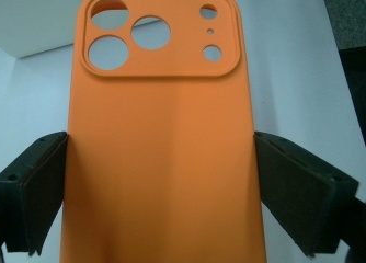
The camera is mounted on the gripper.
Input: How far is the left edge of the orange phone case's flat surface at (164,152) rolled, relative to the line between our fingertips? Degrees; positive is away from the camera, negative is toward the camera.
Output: 2
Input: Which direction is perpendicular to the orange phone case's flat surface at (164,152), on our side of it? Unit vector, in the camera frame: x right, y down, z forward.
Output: (0.16, -0.21, -0.96)
